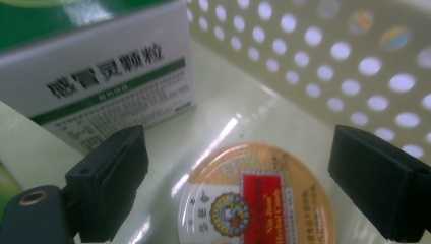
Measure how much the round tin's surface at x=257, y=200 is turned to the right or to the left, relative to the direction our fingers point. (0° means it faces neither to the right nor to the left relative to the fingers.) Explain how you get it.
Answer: Normal (right, down, forward): [-0.01, -0.43, -0.90]
Fingers: [0.00, -0.30, 0.95]
Result: Left by 1 degree.
